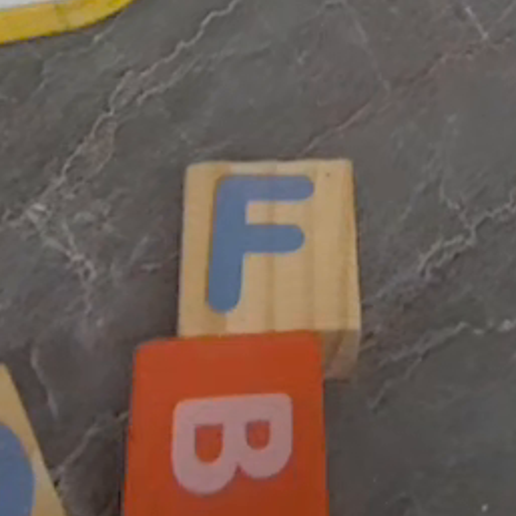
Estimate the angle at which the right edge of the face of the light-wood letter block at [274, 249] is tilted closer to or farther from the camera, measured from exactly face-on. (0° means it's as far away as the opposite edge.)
Farther from the camera by 4°.
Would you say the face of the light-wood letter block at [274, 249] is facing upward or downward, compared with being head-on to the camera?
Upward.
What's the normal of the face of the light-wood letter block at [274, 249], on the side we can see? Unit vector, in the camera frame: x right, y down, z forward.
[0.05, -0.56, -0.83]
